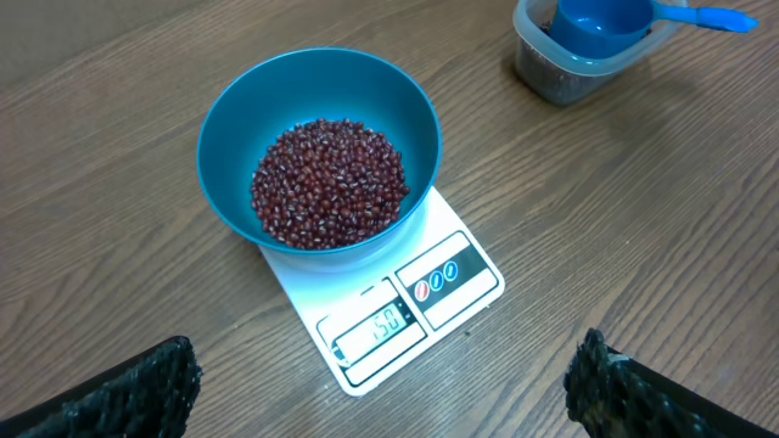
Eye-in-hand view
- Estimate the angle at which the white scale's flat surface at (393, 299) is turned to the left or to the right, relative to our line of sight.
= right by 4°
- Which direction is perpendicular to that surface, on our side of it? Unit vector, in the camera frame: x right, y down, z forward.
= x=0.06, y=-0.32, z=-0.94
